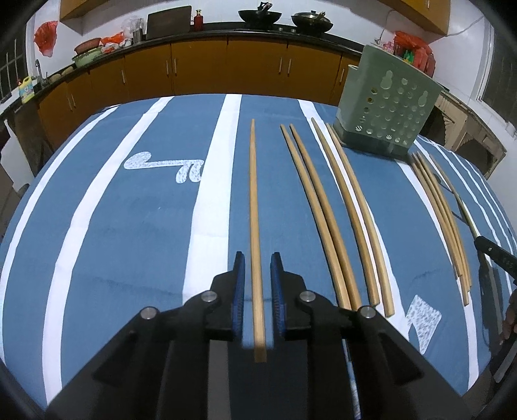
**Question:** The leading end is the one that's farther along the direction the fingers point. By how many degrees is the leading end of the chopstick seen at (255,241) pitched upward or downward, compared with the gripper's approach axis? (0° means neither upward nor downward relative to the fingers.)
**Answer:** up by 36°

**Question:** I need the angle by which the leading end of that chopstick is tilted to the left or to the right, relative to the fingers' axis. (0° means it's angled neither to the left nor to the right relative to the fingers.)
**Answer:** left by 2°

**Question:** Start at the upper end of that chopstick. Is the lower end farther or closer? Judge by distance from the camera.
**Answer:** closer

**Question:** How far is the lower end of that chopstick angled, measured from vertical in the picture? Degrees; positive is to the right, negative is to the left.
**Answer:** 2

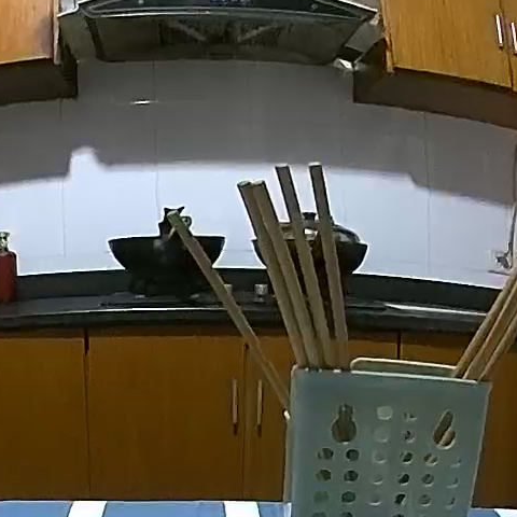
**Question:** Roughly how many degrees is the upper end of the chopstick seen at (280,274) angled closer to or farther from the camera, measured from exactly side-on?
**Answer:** closer by 23°

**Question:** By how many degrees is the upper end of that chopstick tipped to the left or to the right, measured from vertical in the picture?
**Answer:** left by 16°

